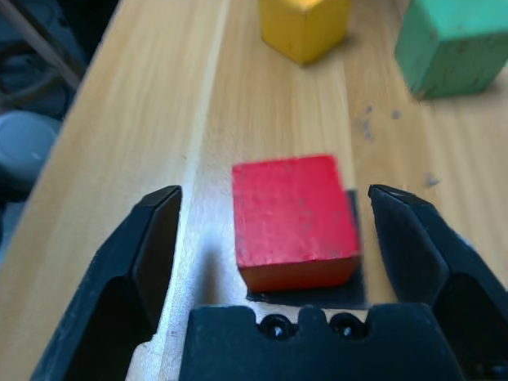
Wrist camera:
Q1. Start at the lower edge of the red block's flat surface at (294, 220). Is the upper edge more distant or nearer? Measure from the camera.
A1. more distant

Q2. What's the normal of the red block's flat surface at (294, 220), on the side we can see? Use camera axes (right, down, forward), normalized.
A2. [-0.09, -0.49, -0.87]

